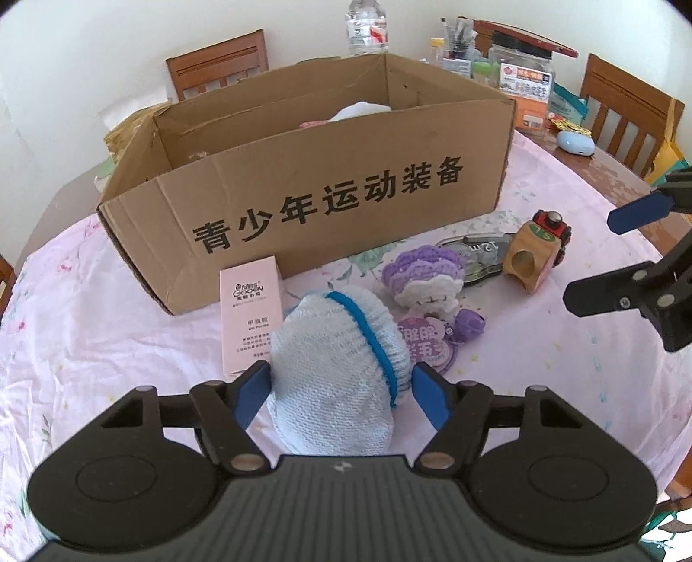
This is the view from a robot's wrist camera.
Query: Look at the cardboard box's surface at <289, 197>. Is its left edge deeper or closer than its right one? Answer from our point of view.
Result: closer
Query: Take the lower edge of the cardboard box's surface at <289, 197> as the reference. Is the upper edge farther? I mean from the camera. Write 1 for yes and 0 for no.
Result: 0
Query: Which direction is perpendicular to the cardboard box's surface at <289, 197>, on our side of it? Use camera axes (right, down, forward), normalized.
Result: (0.34, 0.69, -0.64)
